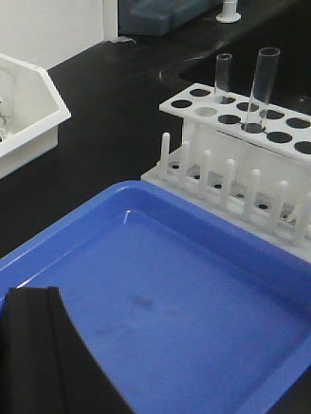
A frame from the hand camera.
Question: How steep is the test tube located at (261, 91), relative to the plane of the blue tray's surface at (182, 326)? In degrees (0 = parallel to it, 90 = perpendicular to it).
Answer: 79 degrees

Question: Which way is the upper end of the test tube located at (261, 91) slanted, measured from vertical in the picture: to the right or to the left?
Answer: right

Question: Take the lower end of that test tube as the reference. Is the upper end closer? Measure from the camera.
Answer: yes

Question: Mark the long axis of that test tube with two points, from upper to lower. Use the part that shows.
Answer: (270, 47) and (252, 132)

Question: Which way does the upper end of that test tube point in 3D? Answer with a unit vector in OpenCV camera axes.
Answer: x=0.00, y=-0.62, z=-0.78

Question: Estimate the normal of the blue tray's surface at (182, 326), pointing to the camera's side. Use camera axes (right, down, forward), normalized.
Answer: x=0.01, y=-0.76, z=-0.65

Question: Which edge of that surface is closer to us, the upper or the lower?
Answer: lower

